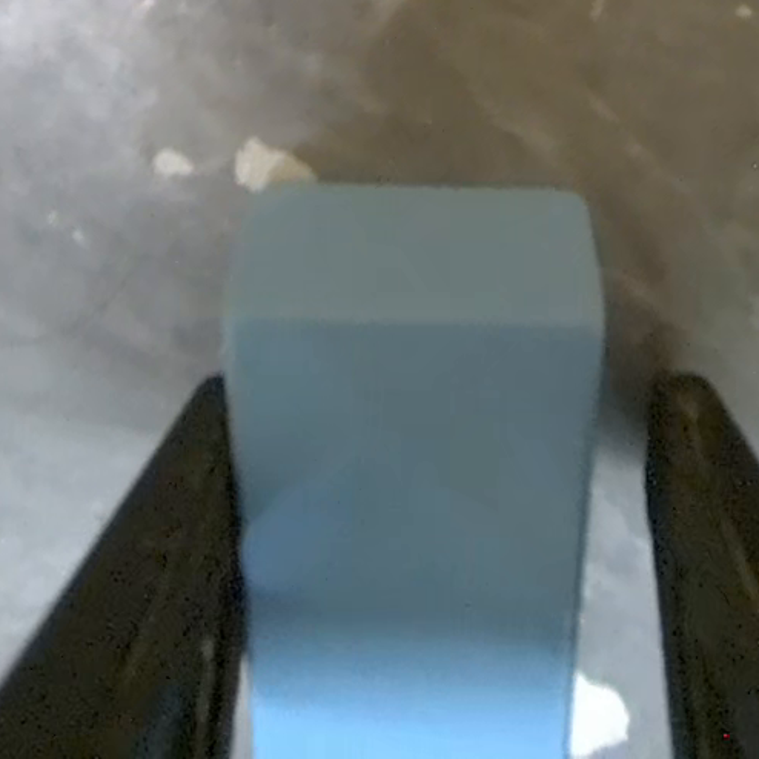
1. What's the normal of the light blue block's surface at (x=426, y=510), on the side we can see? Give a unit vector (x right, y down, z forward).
(-0.05, 0.63, -0.78)
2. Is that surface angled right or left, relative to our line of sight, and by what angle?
left by 1°
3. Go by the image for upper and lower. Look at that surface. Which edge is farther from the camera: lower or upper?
lower
